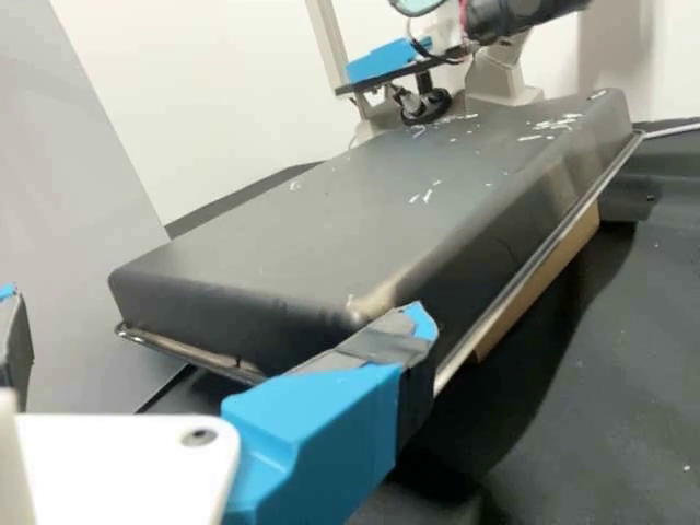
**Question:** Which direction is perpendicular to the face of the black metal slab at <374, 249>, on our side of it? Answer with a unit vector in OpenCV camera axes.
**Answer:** [-0.29, -0.88, -0.38]

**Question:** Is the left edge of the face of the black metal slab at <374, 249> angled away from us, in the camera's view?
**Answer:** yes

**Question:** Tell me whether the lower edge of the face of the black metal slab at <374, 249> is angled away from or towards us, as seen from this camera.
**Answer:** towards

